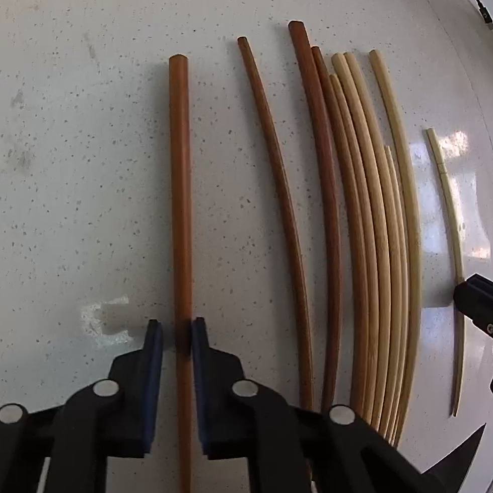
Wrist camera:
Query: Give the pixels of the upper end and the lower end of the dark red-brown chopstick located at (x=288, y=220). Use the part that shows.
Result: (x=240, y=37) and (x=307, y=408)
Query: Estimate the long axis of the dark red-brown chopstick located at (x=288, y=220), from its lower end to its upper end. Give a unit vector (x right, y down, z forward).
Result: x=-0.18, y=-0.98, z=-0.10
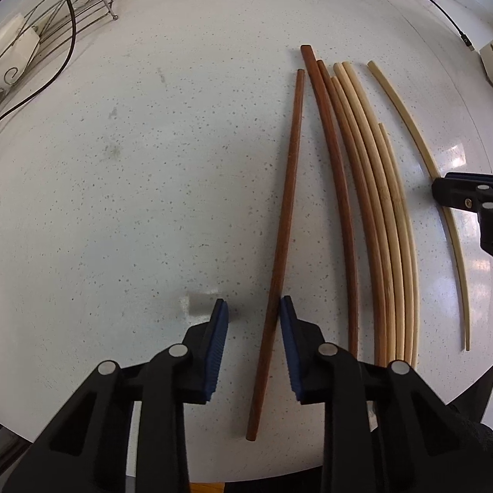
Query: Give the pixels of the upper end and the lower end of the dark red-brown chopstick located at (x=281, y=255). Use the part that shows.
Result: (x=301, y=69) and (x=249, y=440)
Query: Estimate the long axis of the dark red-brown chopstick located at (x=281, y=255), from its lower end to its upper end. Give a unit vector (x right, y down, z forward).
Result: x=0.13, y=-0.99, z=-0.03
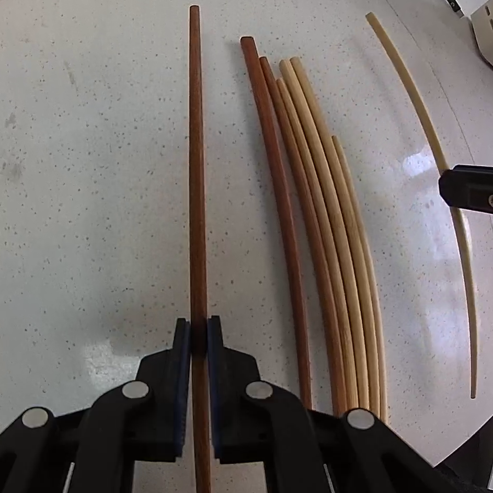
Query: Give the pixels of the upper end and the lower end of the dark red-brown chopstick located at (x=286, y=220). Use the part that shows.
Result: (x=245, y=36) and (x=306, y=408)
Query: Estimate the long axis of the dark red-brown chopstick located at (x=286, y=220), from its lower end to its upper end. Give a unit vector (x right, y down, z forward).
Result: x=-0.14, y=-0.99, z=0.04
